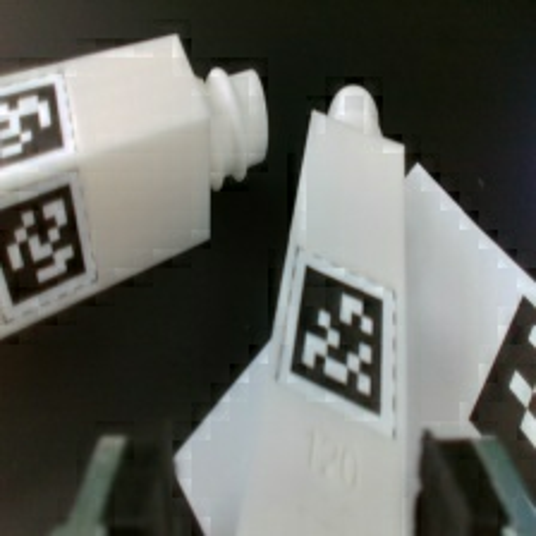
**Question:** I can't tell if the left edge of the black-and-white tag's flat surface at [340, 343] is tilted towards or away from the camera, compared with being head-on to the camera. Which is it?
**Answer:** towards the camera

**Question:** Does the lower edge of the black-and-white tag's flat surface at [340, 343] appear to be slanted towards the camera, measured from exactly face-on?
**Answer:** yes

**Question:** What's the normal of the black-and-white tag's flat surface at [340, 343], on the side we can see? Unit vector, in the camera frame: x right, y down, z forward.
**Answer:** (0.10, -0.71, -0.70)

